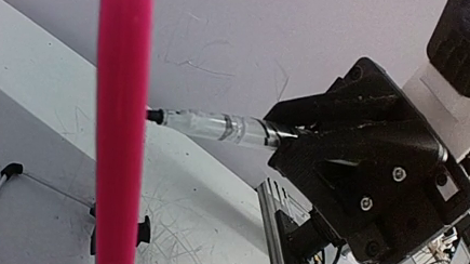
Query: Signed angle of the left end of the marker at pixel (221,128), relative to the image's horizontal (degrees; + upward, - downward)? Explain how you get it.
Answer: Ends: left (146,116); right (296,141)
Result: 9
